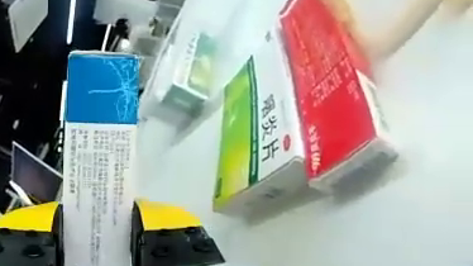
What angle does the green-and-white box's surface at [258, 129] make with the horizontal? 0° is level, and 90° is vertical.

1 degree.

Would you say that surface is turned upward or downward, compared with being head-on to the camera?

Up.

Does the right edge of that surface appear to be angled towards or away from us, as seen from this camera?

Towards.

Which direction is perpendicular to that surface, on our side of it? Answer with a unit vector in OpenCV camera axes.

[-0.81, -0.38, -0.44]

